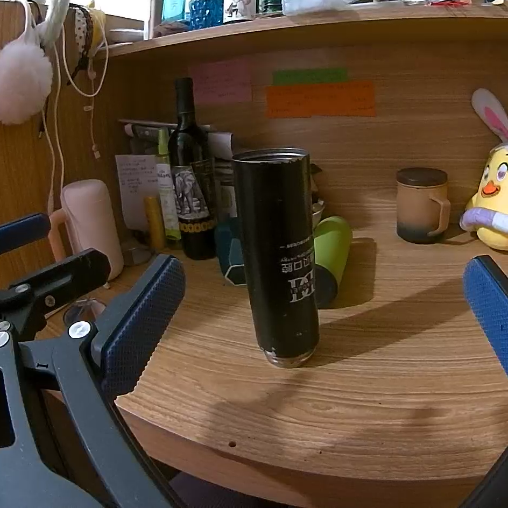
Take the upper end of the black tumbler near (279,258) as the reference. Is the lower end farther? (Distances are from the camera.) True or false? true
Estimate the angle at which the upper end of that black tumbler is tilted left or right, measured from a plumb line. 0°
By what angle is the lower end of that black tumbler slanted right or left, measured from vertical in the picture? right by 6°
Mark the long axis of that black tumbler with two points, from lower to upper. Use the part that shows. (293,366) and (269,149)
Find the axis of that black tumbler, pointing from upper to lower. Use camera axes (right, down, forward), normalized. [0.11, 0.90, 0.42]
